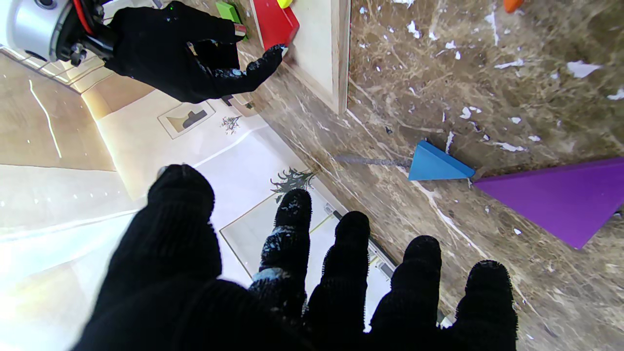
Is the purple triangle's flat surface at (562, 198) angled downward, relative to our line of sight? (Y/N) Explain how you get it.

Normal (right, down, forward): (-0.82, 0.50, -0.27)
Result: Y

